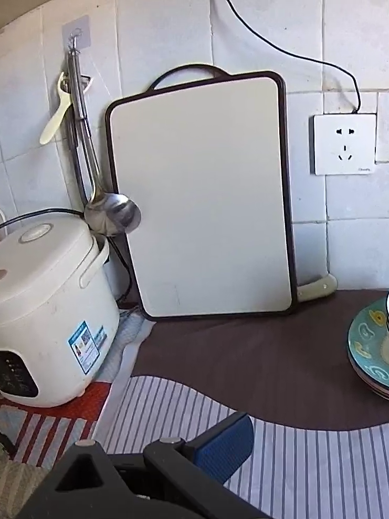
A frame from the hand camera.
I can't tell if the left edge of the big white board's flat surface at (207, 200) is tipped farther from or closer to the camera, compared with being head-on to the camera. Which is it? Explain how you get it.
Normal (right, down, forward): (-0.30, 0.37, -0.88)
Result: Farther from the camera

